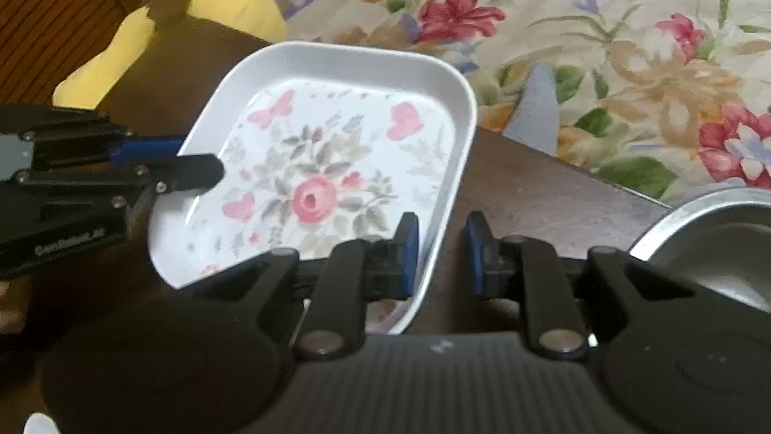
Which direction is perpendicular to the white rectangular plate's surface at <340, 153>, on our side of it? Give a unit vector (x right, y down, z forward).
x=-0.23, y=-0.34, z=-0.91
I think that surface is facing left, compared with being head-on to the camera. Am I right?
yes
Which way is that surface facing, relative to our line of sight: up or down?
up
